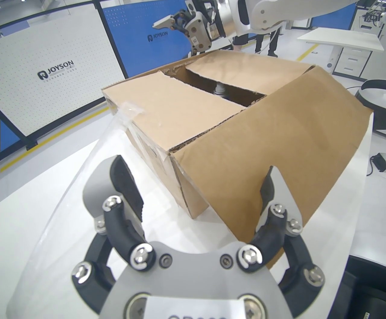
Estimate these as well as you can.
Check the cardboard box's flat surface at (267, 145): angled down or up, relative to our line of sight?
Up.
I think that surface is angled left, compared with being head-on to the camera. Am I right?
No.
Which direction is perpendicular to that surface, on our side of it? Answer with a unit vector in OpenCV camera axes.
[0.16, -0.31, -0.94]
